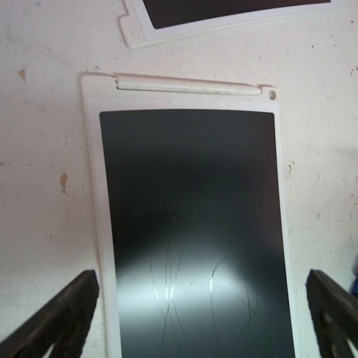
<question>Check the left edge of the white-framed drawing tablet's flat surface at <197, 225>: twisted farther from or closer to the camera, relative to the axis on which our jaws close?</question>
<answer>closer</answer>
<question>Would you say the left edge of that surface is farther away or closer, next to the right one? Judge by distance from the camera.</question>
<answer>closer</answer>
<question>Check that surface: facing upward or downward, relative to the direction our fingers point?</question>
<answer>up</answer>
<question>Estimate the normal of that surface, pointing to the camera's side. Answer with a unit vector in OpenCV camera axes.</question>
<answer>x=0.30, y=0.02, z=-0.95</answer>
